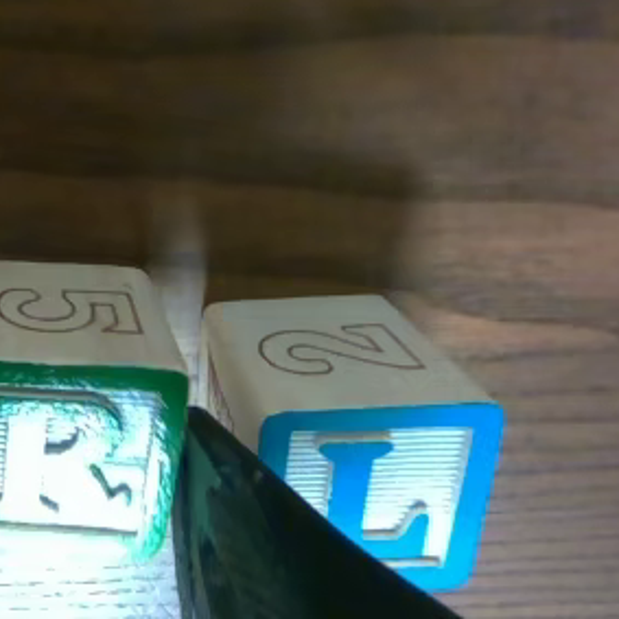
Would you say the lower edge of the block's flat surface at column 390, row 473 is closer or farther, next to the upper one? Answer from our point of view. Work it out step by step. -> Normal (right, down, forward): (0.39, 0.35, -0.85)
Result: Farther.
